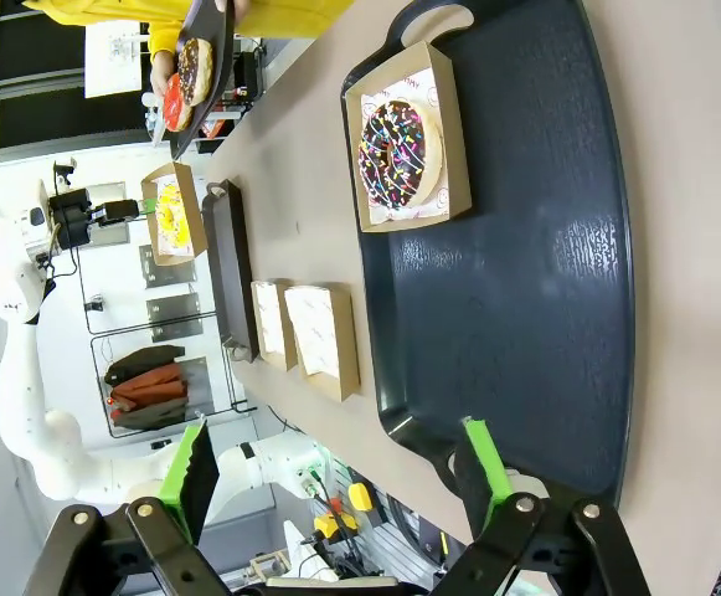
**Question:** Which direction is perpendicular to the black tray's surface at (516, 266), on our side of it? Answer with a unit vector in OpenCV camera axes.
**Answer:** [-0.84, 0.16, -0.52]

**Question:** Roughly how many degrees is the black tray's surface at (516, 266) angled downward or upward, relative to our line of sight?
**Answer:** 8° down.

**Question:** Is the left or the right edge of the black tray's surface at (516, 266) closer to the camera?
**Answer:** Right.

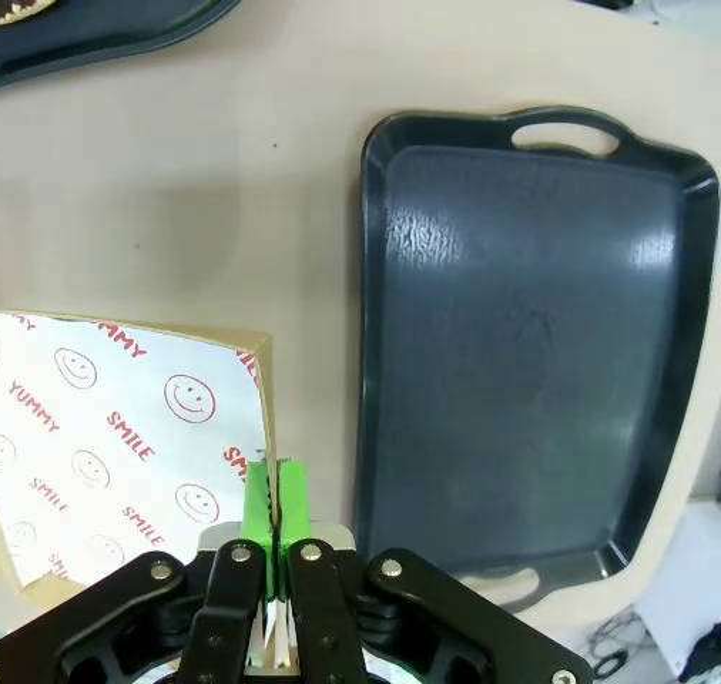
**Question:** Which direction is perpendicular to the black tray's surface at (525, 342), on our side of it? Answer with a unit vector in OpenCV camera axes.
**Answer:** [0.13, 0.33, -0.93]

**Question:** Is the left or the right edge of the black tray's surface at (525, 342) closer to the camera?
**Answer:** Left.

